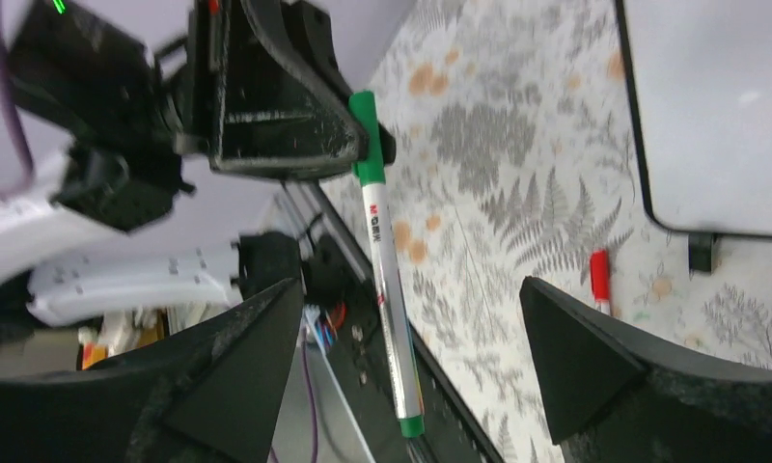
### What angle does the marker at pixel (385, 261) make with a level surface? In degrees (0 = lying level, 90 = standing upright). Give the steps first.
Ends: lower (410, 437); upper (362, 91)
Axis, upper to lower (right, down, forward): (0.14, 0.96, -0.25)
Up: (-0.73, -0.25, -0.63)
Result: 10°

